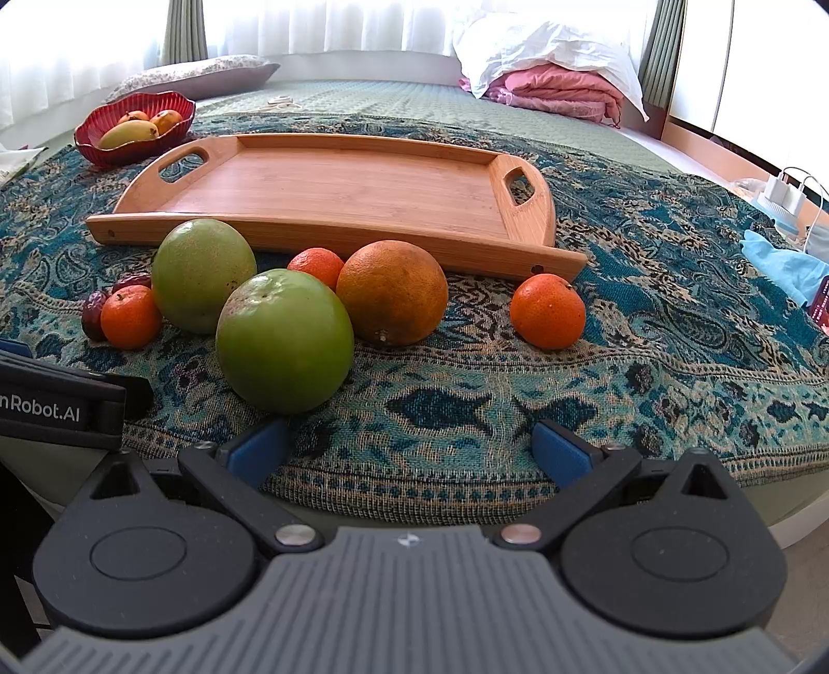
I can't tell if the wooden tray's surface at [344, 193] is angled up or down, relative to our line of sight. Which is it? Up.
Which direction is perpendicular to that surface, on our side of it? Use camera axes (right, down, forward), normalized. [0.10, -0.73, -0.68]
